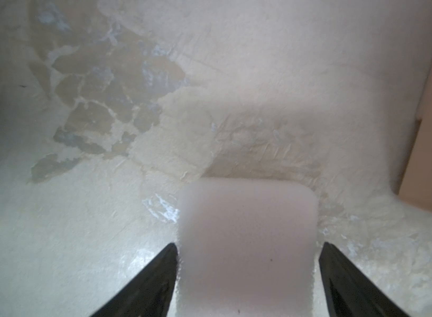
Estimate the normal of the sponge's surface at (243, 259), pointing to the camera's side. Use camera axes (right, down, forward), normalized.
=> x=-0.17, y=0.02, z=-0.98
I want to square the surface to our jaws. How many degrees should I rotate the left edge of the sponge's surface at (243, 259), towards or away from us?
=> Turn it 1 degree away from us.
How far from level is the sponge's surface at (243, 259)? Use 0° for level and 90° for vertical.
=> 1 degree.
